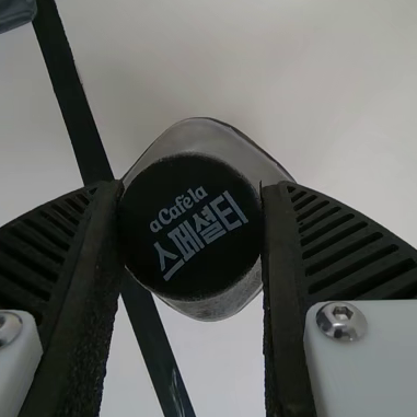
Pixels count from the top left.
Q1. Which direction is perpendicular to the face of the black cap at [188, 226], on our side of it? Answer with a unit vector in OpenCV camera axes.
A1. x=-0.13, y=0.12, z=-0.98

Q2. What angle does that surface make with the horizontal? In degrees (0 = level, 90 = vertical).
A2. 8 degrees.

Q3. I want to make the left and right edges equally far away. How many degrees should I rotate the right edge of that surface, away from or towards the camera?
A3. Turn it away from the camera by 10 degrees.

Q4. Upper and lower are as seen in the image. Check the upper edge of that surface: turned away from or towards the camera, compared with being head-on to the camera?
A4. Towards.

